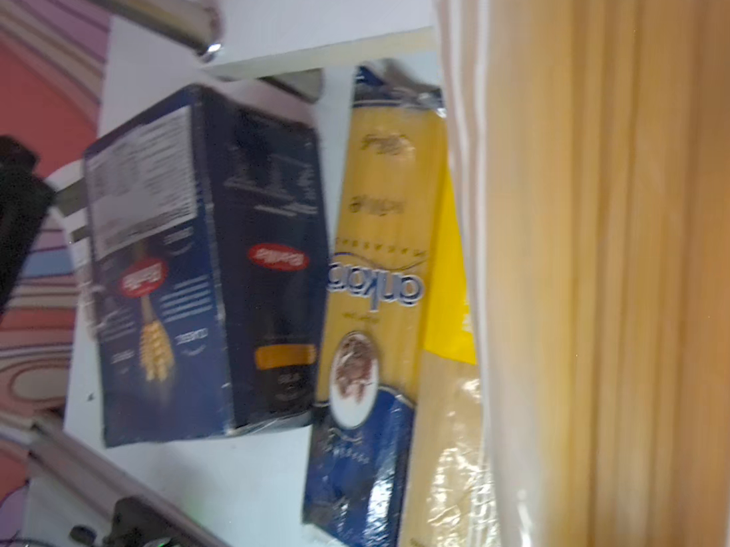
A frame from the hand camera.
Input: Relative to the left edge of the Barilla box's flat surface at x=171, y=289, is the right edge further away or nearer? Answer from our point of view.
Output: nearer
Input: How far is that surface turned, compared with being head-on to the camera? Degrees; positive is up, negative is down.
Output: 5
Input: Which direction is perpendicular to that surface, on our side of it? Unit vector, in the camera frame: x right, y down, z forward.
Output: (-0.76, -0.07, -0.65)
